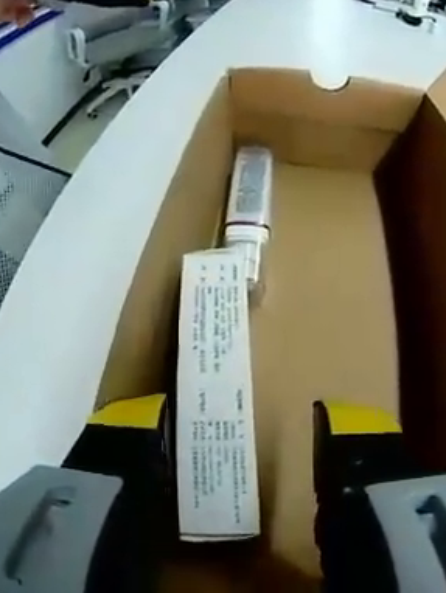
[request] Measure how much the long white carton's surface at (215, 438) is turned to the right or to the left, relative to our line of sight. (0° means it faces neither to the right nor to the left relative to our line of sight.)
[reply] To the left by 5°.
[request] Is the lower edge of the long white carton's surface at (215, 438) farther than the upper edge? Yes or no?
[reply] No.
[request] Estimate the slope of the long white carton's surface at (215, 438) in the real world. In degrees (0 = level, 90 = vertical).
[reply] 8°.
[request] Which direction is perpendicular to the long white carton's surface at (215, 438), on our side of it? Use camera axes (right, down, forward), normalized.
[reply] (-0.06, -0.59, -0.80)
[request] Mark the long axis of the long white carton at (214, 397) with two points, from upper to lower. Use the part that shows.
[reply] (213, 250) and (219, 541)
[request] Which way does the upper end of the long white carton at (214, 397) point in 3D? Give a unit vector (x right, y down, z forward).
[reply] (-0.01, -0.82, 0.58)
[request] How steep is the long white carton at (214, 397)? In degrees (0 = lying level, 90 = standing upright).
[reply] 7°.
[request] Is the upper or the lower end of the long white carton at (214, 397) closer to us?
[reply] The lower end.
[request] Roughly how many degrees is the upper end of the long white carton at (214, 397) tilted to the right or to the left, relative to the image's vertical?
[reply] To the left by 1°.
